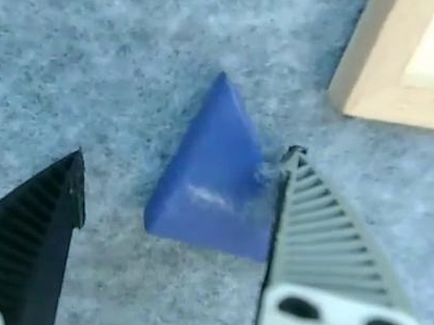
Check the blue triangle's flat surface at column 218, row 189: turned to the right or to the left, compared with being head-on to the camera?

Right.

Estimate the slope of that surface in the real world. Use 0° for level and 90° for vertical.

2°.

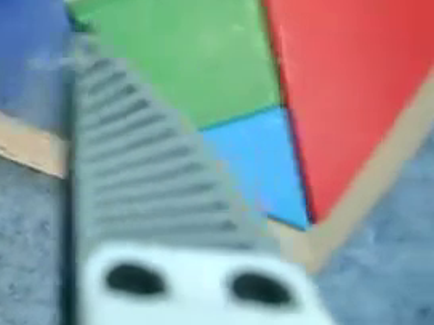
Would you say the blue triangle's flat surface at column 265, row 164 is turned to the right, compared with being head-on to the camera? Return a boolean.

True

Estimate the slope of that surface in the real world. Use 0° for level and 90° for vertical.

1°.

